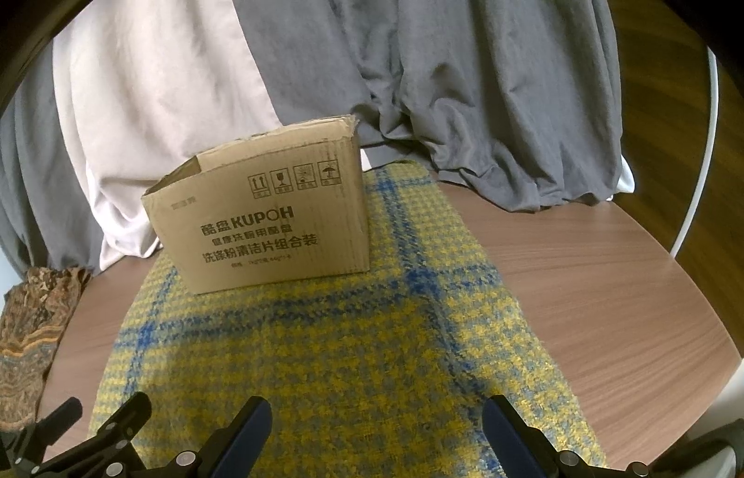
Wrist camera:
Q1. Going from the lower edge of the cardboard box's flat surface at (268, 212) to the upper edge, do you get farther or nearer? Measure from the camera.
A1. Nearer

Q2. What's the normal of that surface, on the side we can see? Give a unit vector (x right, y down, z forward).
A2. (0.03, 0.56, -0.83)

